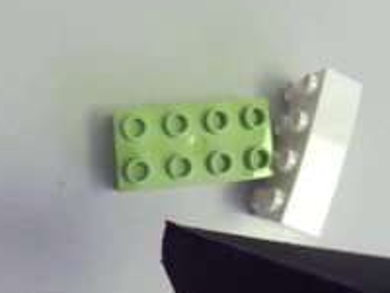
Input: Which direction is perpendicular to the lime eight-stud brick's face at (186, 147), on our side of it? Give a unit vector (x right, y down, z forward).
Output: x=0.23, y=-0.08, z=-0.97
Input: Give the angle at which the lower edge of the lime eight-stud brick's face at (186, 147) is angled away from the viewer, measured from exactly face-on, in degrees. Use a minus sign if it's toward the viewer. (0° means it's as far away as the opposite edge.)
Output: -5
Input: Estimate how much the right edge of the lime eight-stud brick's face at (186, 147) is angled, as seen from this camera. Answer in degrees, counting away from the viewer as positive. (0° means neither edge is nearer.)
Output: 12
